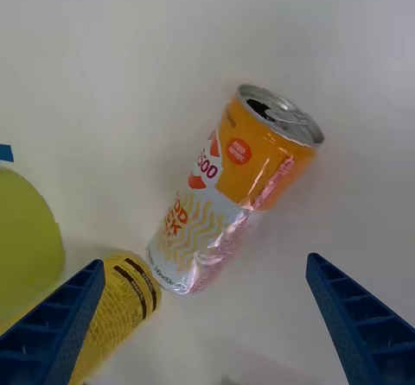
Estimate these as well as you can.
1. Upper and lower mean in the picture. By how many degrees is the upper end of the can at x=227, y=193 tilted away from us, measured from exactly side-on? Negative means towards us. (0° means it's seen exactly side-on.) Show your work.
Ends: upper x=291, y=102; lower x=161, y=285
Axis, lower to upper (right, down, forward): (0.47, -0.70, -0.54)
Result: -34
